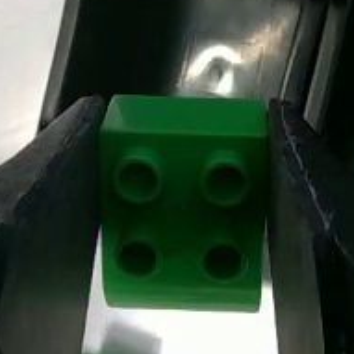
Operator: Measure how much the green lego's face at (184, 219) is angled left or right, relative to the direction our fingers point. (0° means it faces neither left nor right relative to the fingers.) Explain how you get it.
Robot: Normal (right, down, forward): x=-0.09, y=0.44, z=-0.89
Fingers: x=0.03, y=-0.88, z=0.47
Result: 2 deg left
